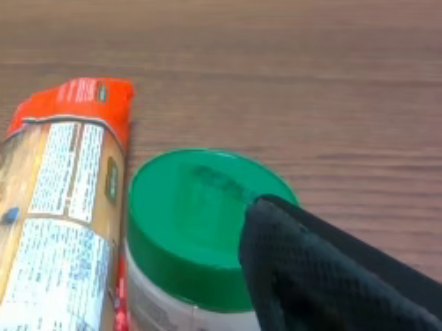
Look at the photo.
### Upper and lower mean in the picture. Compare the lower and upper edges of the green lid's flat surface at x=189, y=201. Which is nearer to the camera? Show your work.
Normal (right, down, forward): (0.08, -0.75, -0.66)
Result: lower

